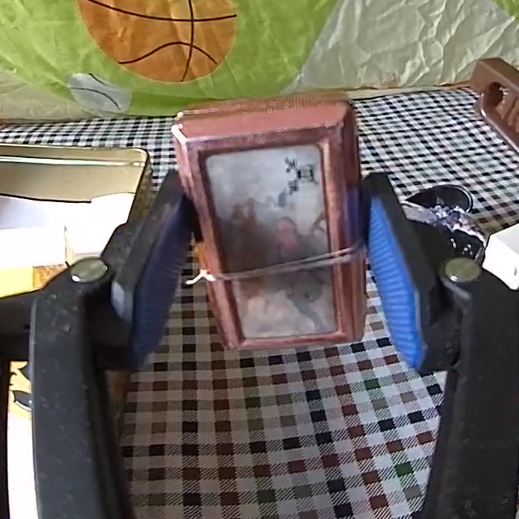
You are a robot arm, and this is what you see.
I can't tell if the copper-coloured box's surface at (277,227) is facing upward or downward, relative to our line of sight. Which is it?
Down
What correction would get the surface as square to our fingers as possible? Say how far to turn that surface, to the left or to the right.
Turn it 1 deg left
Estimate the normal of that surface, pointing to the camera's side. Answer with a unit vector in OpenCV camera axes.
(-0.01, 0.55, -0.83)
